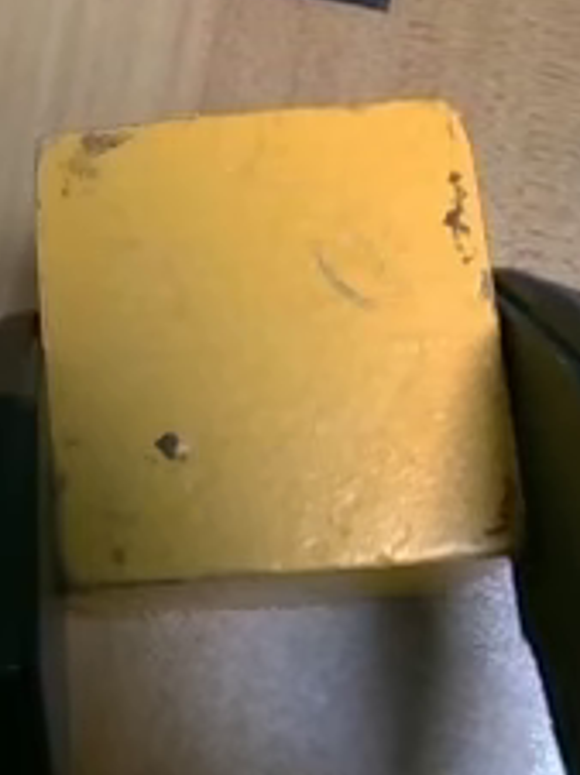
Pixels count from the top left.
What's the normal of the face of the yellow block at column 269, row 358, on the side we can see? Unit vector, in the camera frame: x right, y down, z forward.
x=0.06, y=-0.16, z=-0.98

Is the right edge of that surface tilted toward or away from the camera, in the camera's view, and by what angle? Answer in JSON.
{"direction": "away", "degrees": 3}

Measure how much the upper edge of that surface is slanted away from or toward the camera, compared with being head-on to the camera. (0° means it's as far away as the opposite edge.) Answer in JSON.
{"direction": "away", "degrees": 10}

